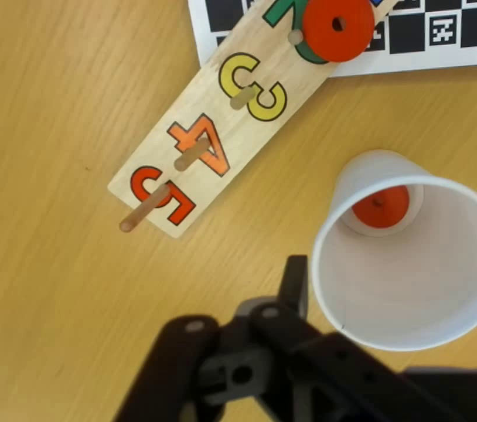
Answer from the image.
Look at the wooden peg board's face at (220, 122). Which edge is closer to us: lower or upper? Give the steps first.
Normal (right, down, forward): (-0.21, 0.43, -0.88)
Result: the upper edge
